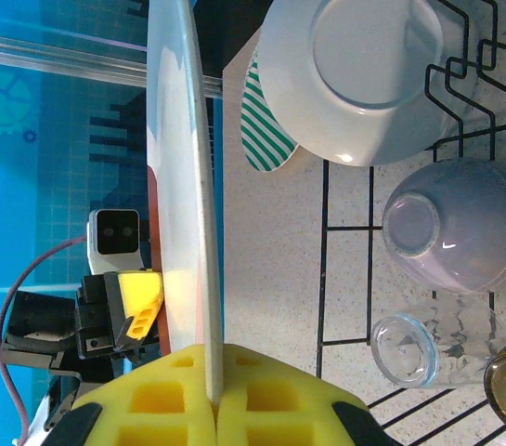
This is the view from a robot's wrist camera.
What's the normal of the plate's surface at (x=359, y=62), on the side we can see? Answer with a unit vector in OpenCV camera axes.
x=0.04, y=0.03, z=-1.00

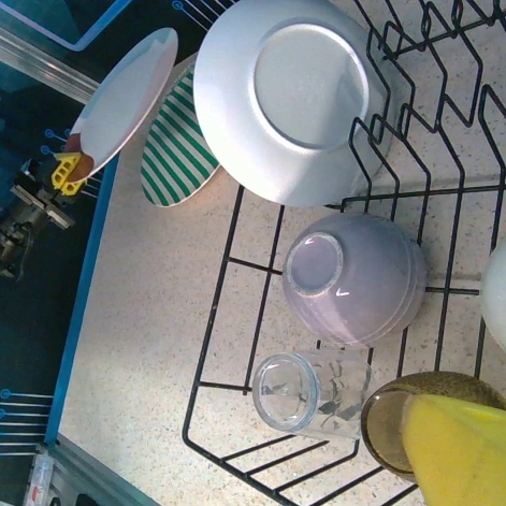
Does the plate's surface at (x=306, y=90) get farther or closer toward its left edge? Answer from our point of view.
Closer

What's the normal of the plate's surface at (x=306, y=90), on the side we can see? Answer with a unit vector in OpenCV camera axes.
x=0.35, y=-0.04, z=-0.93

